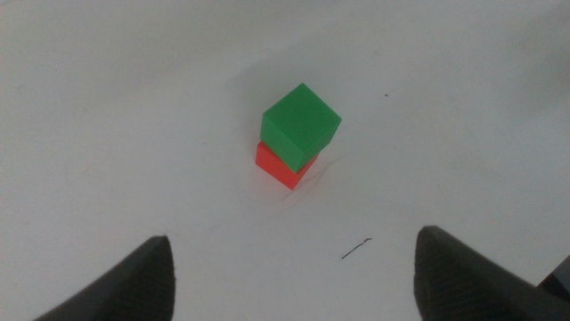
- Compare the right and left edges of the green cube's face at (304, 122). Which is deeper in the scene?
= the right edge
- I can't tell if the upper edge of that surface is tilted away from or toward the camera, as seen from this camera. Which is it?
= away from the camera
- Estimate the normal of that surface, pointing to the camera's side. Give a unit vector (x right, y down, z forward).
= x=0.11, y=-0.32, z=-0.94
